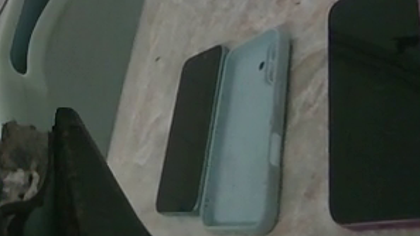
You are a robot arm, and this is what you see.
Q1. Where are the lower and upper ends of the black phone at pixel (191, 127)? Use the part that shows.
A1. (174, 218) and (207, 42)

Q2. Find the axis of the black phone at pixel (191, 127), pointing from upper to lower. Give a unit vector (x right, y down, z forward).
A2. x=-0.19, y=0.92, z=-0.33

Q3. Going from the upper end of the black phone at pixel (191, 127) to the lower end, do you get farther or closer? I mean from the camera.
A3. closer

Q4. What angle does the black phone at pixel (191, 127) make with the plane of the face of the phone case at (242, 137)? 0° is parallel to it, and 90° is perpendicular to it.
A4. 1°

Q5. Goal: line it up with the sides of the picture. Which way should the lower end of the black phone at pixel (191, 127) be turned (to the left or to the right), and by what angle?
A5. turn it to the right by 10°

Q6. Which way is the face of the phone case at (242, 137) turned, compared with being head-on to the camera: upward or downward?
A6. upward

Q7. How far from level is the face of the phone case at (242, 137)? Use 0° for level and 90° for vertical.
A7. 2°

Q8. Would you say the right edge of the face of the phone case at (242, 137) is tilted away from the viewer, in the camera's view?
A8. no

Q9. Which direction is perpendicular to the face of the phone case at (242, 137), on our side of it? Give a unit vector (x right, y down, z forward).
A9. x=-0.81, y=-0.35, z=-0.47

